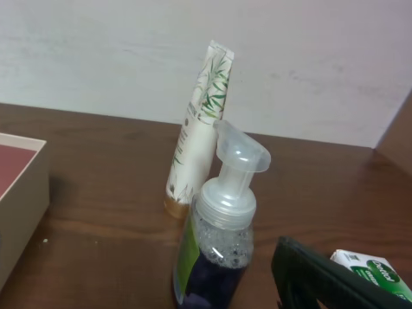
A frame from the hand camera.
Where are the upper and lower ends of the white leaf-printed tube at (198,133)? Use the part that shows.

(224,43) and (173,216)

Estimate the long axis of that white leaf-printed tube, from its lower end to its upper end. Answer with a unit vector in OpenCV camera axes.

(0.27, -0.87, -0.41)

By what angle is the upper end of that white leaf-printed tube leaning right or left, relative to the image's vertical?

Right by 17°.

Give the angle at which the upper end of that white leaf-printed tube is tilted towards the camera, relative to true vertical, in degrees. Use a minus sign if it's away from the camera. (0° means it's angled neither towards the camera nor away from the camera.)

-4

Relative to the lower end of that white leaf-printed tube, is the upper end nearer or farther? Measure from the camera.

Nearer.

